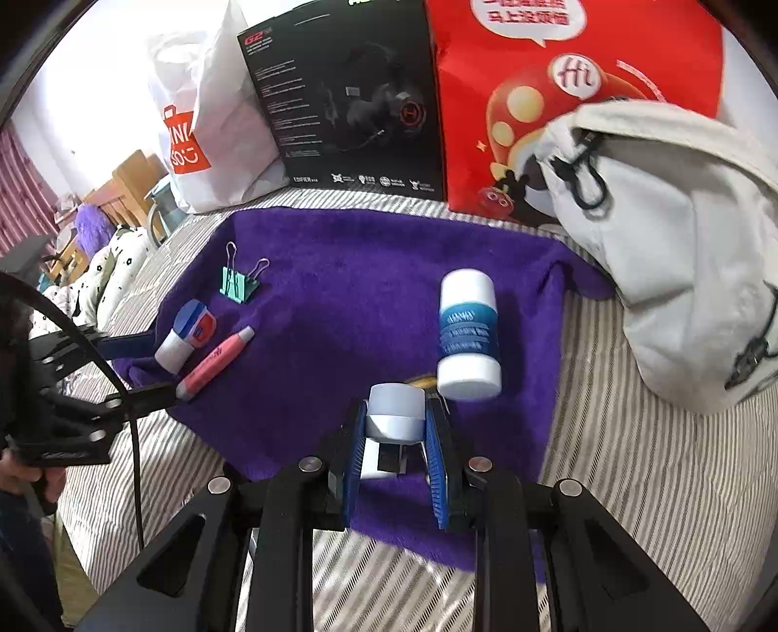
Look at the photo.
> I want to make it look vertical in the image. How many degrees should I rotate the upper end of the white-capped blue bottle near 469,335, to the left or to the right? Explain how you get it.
Ends: upper 466,269; lower 469,400
Result: Turn it to the right by 1°.
